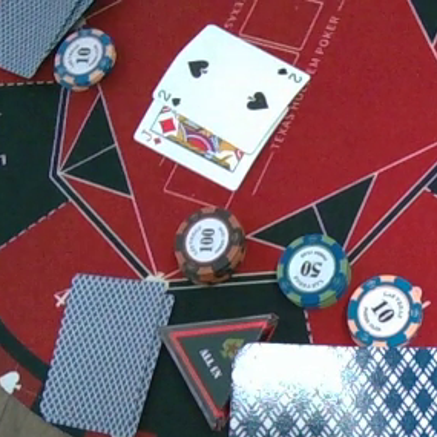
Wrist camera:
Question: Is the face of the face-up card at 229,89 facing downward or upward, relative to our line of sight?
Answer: upward

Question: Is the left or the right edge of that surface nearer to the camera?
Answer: the right edge

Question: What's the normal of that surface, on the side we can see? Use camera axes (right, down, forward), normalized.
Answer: x=-0.47, y=-0.40, z=-0.79

